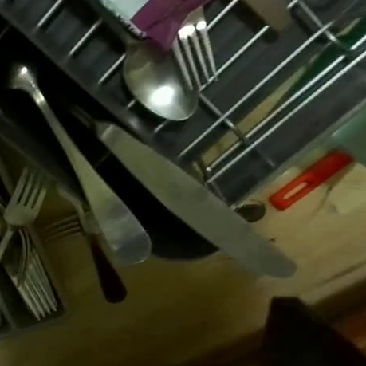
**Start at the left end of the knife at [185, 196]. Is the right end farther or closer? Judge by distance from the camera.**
closer

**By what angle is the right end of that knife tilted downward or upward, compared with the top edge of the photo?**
downward by 39 degrees

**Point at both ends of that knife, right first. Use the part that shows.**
[288, 278] and [91, 120]

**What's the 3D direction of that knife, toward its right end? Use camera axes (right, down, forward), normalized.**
[0.74, 0.62, -0.24]

